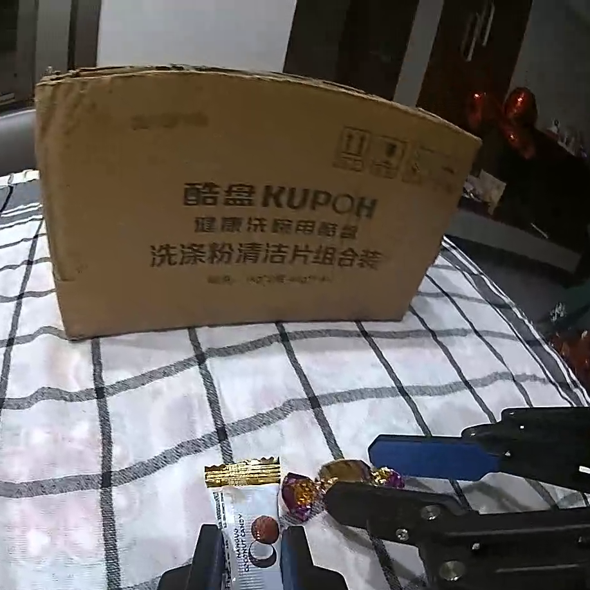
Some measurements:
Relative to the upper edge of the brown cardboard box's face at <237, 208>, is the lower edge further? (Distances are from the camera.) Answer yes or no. Yes
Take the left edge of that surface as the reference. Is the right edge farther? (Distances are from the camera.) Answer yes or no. Yes
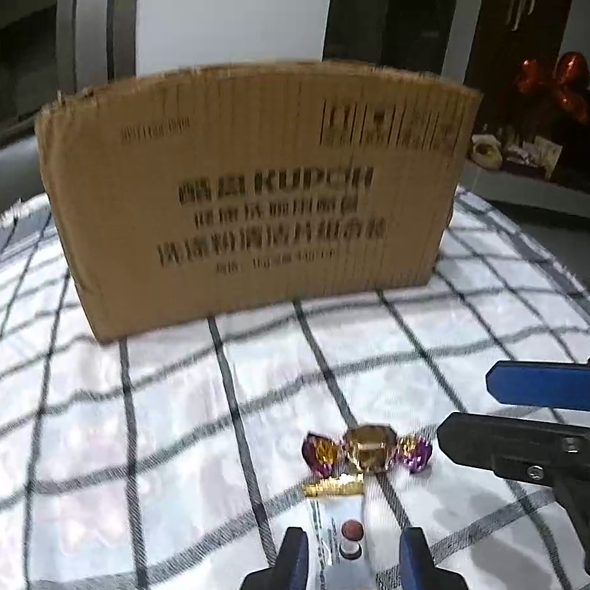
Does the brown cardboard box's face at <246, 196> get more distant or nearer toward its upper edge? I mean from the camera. Nearer
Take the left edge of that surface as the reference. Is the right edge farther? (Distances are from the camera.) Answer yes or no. Yes
